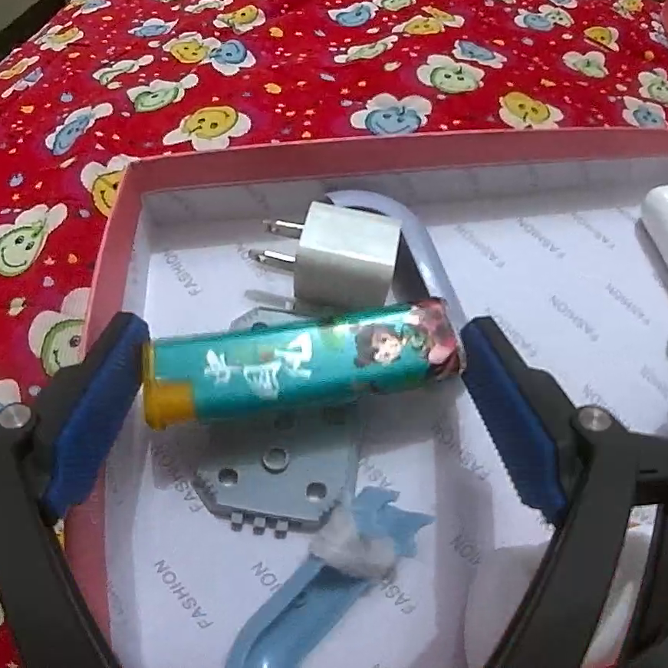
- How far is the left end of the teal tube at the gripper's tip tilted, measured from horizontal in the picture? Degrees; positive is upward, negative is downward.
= -11
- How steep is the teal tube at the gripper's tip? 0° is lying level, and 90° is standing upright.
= 1°.
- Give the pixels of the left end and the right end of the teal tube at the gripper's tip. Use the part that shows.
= (141, 389) and (458, 329)
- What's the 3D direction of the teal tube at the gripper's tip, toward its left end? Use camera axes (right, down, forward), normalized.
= (-0.97, 0.19, -0.16)
